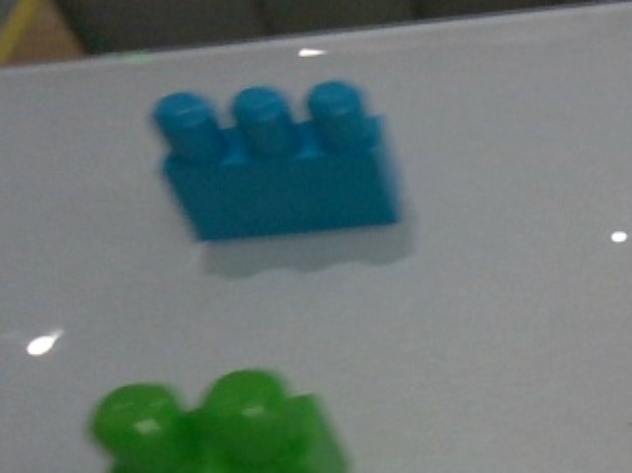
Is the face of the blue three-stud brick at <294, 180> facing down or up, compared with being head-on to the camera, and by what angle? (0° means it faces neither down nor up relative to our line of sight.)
Down by 30°
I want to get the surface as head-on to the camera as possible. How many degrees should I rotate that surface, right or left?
Turn it right by 11°
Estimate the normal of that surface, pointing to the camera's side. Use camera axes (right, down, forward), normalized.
(-0.14, 0.54, -0.83)
